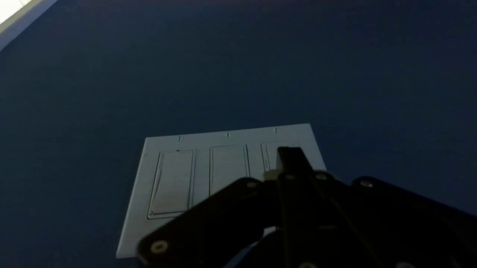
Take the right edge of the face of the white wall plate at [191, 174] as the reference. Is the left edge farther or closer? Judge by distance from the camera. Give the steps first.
Normal (right, down, forward): [-0.07, -0.71, -0.70]
Result: farther
